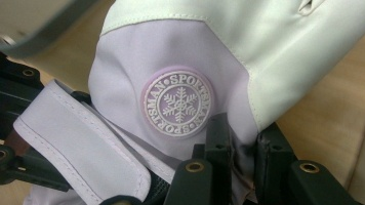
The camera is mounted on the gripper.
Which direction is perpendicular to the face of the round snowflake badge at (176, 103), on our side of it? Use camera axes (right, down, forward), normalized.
x=0.06, y=0.24, z=-0.97
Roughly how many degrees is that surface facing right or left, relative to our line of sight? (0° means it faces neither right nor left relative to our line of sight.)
2 deg right
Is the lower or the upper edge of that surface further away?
The lower edge
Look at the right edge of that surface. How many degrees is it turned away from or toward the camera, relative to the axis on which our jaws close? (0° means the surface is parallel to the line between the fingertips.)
12 deg away from the camera
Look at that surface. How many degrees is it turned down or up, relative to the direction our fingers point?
1 deg down
